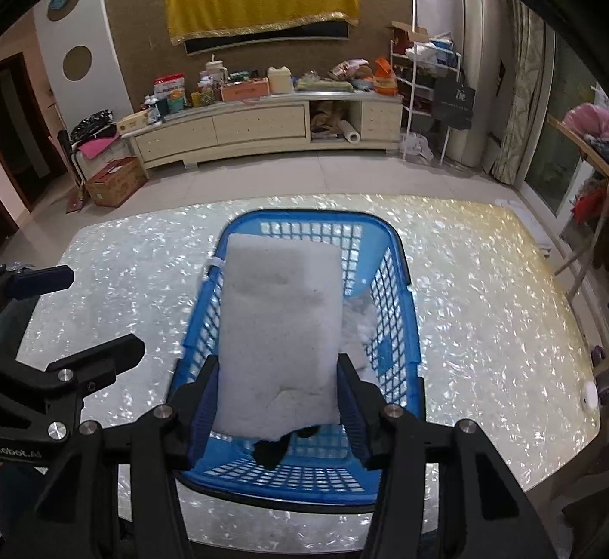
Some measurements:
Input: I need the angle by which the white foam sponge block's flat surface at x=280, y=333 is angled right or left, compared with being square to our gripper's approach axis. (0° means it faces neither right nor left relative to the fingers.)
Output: Left by 4 degrees.
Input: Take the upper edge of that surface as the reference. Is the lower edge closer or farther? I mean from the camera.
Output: Closer.
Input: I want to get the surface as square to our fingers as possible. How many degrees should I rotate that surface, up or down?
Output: Turn it down by 33 degrees.
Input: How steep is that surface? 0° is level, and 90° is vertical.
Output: 18 degrees.
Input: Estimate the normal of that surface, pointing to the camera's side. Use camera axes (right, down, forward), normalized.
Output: [0.04, -0.36, -0.93]
